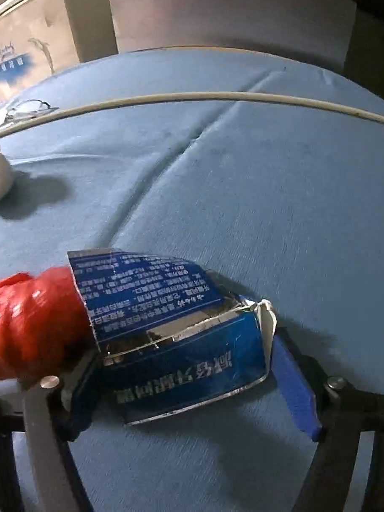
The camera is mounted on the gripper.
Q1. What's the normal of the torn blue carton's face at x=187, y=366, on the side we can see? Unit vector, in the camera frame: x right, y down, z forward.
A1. [0.18, -0.15, -0.97]

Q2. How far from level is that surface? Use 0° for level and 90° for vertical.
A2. 26 degrees.

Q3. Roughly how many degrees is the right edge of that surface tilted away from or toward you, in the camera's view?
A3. 10 degrees away.

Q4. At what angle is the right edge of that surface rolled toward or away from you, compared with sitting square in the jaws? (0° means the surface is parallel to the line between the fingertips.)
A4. 9 degrees away.

